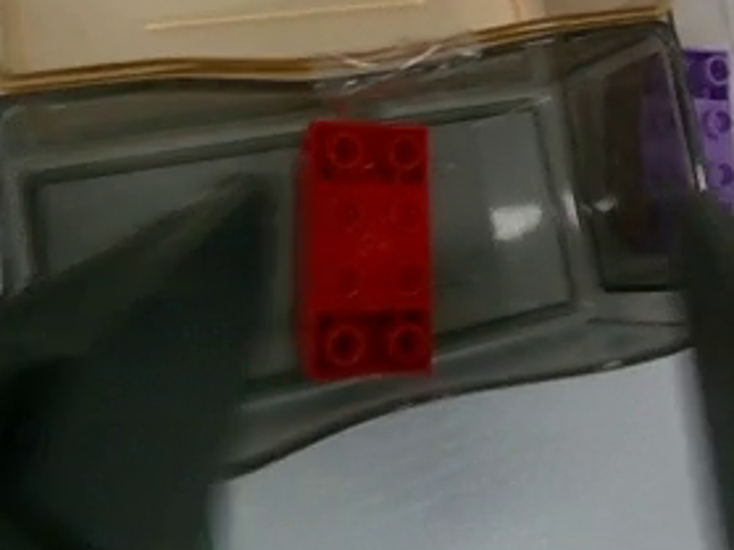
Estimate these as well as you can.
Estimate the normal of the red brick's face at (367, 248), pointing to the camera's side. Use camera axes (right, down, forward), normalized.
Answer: x=0.26, y=-0.05, z=-0.97
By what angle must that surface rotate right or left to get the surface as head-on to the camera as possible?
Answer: turn it left by 15°
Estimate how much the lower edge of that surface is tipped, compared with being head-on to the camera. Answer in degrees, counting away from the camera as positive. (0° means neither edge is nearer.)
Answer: -4
